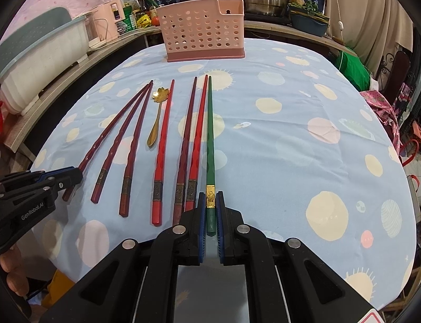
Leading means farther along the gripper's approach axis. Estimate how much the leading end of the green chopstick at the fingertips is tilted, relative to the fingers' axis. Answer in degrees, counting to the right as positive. -1
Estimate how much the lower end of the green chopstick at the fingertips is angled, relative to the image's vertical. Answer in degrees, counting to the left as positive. -1
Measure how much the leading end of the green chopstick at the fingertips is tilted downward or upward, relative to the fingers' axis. Upward by 36 degrees.
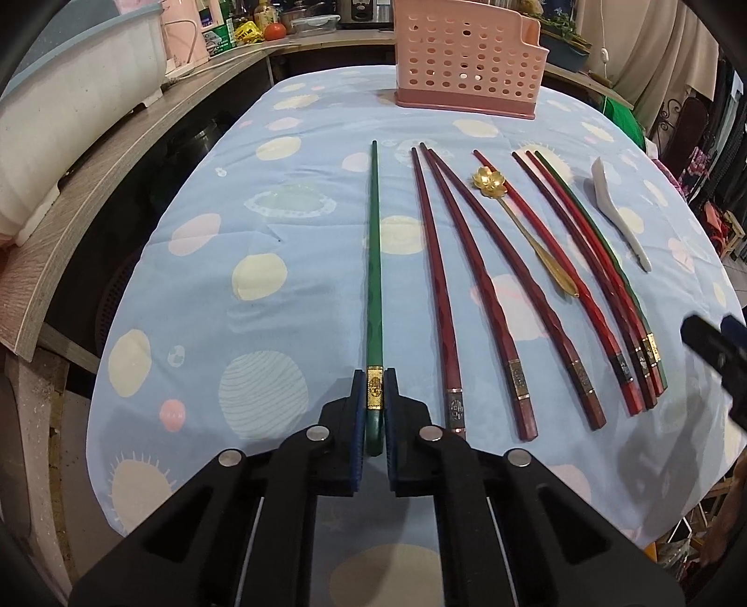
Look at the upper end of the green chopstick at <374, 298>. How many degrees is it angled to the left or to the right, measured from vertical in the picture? 0 degrees.
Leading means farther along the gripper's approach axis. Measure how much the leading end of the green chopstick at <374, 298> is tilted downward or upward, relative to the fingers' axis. Upward by 44 degrees.
